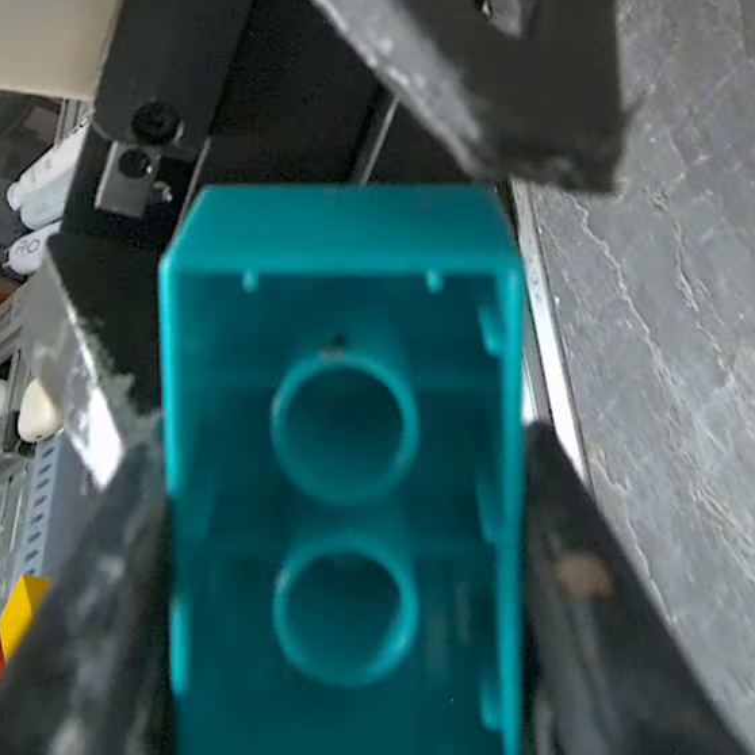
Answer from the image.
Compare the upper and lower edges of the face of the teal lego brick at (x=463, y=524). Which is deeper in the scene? Lower.
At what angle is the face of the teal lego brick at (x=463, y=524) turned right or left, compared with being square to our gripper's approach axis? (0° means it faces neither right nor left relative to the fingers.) 0°.
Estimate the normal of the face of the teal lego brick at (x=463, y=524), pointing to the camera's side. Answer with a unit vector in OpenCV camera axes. [0.01, 0.26, -0.96]
